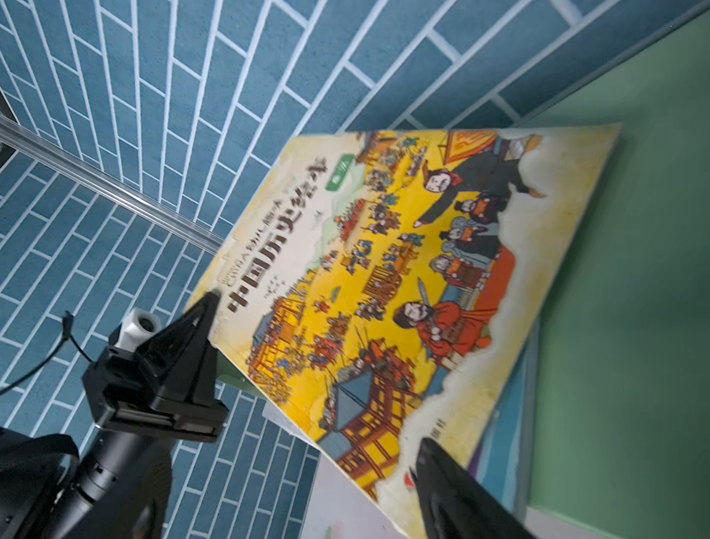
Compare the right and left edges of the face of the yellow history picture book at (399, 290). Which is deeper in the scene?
The left edge.
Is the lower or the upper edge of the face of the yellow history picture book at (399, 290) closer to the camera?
The lower edge.
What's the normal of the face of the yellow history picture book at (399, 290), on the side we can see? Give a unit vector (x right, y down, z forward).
[-0.38, -0.48, -0.79]
